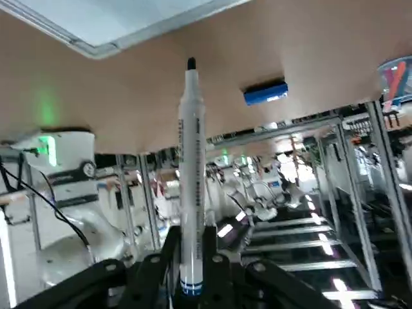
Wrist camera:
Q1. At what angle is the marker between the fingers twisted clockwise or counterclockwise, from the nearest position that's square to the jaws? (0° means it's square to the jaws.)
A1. 0 degrees.

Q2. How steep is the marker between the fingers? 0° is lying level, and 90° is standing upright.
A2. 76 degrees.

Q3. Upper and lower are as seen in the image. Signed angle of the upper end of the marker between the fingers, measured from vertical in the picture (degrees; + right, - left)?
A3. 0

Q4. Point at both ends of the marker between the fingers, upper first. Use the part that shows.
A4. [191, 58] and [192, 295]

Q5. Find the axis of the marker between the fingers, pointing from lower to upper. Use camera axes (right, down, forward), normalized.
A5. (0.00, -1.00, -0.06)

